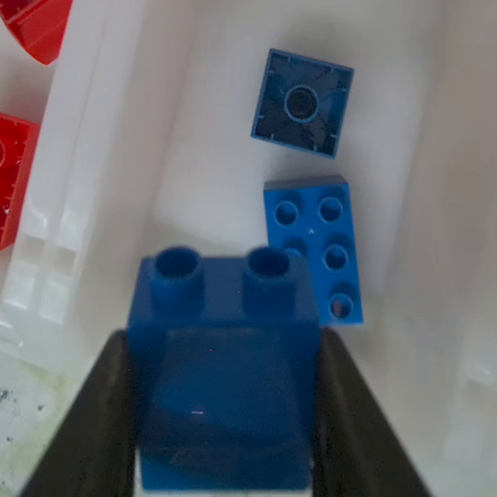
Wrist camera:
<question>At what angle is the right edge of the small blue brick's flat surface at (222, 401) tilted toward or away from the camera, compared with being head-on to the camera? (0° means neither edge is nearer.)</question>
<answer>0 degrees</answer>
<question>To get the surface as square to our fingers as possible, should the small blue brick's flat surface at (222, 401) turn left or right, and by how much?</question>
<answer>Turn it 1 degree left</answer>
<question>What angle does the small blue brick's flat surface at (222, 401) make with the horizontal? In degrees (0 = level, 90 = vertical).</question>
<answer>10 degrees</answer>
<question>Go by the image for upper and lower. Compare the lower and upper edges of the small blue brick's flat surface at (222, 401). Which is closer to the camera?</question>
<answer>Upper</answer>
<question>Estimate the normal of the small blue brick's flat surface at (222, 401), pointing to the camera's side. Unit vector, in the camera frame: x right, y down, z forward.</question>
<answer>(0.05, 0.40, -0.91)</answer>
